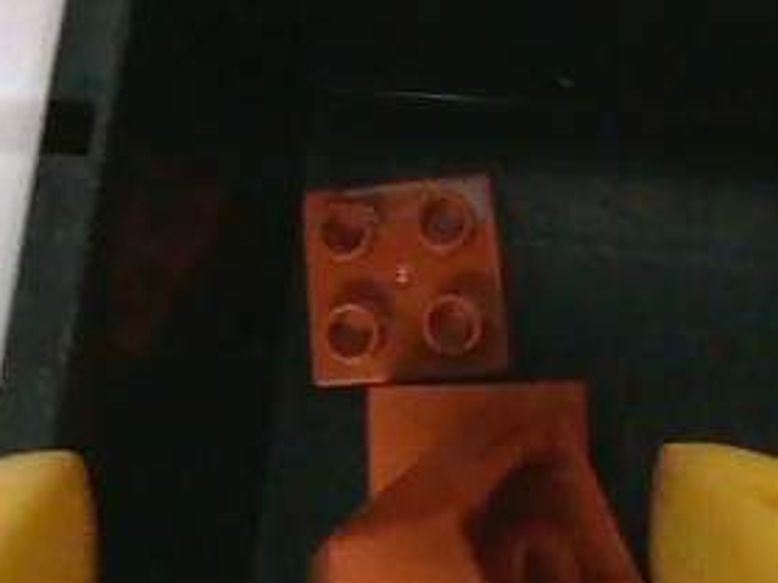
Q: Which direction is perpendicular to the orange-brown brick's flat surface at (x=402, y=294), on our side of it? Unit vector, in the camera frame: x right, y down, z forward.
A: (-0.11, -0.07, -0.99)
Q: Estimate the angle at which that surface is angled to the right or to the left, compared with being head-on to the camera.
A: 6 degrees left
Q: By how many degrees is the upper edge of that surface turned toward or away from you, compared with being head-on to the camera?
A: 4 degrees away
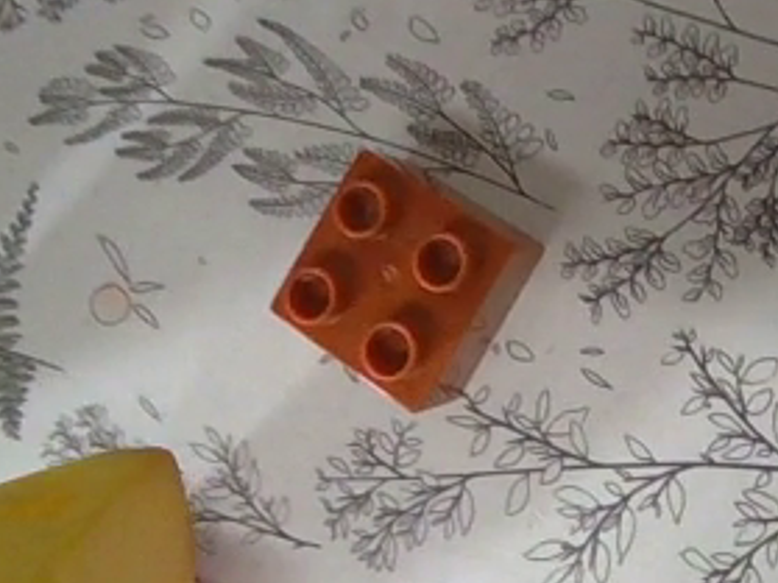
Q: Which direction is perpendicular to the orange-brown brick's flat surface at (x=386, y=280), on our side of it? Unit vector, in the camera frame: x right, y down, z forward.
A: (-0.36, -0.01, -0.93)
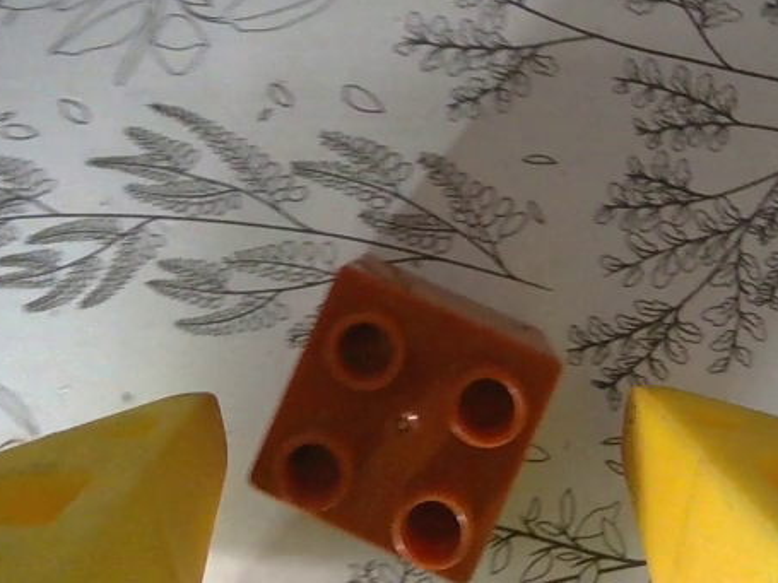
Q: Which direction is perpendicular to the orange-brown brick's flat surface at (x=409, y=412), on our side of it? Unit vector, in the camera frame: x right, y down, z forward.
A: (-0.14, 0.10, -0.98)
